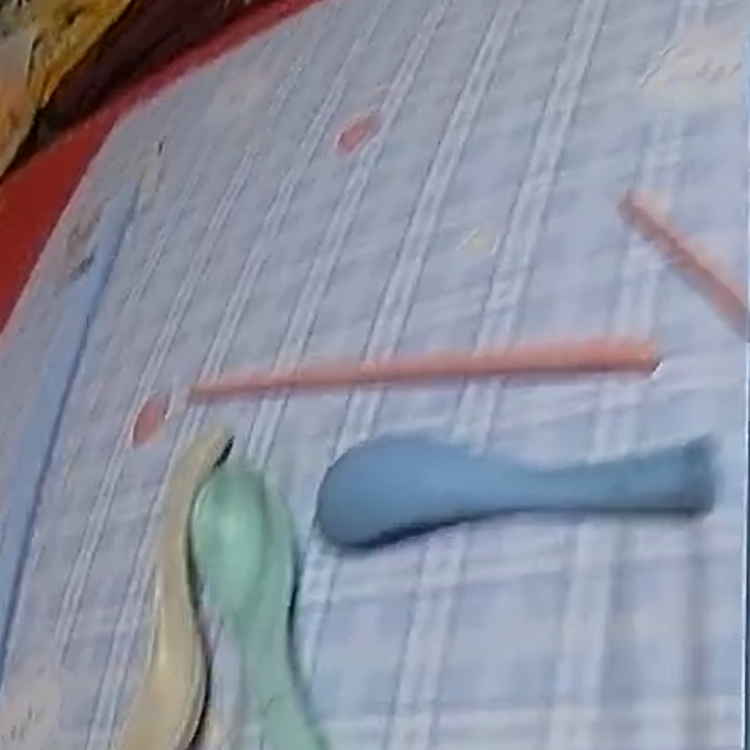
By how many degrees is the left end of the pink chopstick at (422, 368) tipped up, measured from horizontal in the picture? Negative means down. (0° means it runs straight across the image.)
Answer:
-4
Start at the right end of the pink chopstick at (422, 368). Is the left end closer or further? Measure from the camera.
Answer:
Further
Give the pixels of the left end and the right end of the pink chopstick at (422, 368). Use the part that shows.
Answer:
(188, 392) and (658, 355)
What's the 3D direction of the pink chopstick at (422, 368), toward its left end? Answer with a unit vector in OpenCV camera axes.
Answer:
x=-0.68, y=0.04, z=0.73
